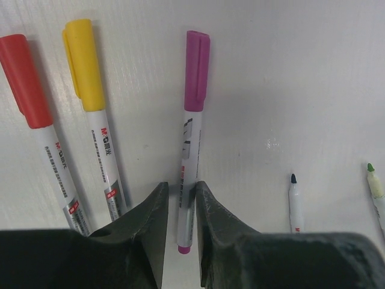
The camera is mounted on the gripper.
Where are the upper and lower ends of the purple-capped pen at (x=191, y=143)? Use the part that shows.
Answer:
(x=199, y=31) and (x=182, y=253)
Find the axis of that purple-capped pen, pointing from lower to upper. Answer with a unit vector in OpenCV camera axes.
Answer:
(0.07, -0.95, -0.31)
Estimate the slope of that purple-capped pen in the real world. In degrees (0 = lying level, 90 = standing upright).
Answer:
0°
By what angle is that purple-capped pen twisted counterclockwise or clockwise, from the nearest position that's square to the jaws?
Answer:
5° CW
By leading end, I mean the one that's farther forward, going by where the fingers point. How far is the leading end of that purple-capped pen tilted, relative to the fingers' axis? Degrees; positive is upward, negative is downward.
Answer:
61
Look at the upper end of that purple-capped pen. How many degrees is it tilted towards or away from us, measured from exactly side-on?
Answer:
22° towards
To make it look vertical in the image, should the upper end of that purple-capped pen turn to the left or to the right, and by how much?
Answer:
turn it 4° left
